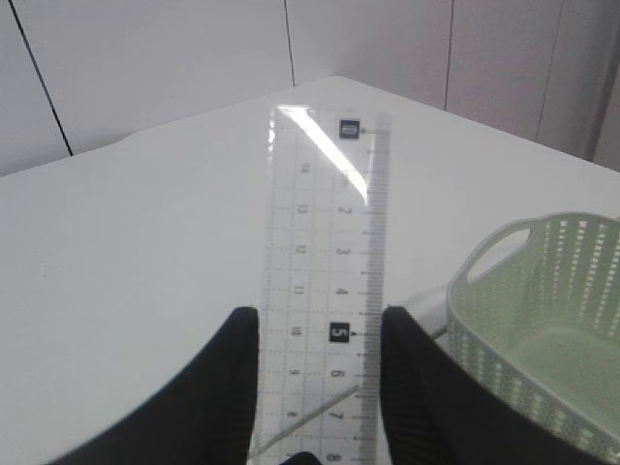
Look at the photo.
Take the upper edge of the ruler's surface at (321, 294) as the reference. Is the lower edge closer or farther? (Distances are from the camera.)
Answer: farther
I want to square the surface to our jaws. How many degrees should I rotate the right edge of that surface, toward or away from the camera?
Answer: 0°
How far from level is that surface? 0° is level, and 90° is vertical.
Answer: 61°
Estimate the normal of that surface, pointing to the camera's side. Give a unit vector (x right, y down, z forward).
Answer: x=-0.01, y=0.11, z=-0.99
